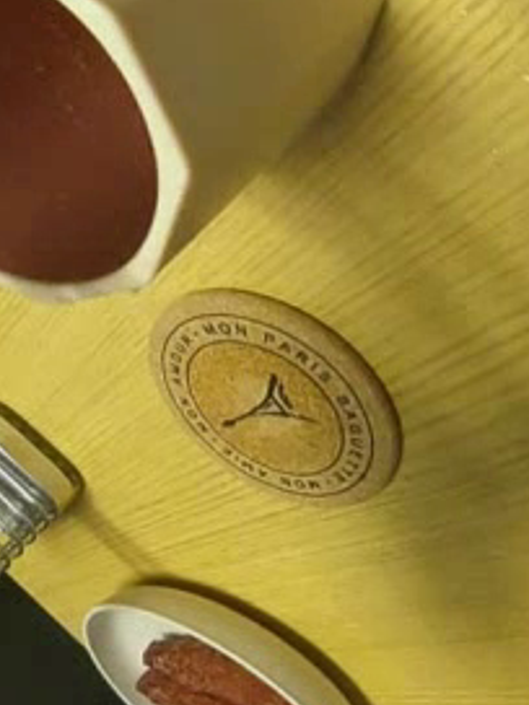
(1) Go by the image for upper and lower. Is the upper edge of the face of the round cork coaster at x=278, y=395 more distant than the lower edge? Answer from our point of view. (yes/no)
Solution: no
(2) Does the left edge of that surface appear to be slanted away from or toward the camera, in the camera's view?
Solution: away from the camera
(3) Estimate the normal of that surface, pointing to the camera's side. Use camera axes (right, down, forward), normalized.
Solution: x=-0.46, y=0.61, z=-0.65
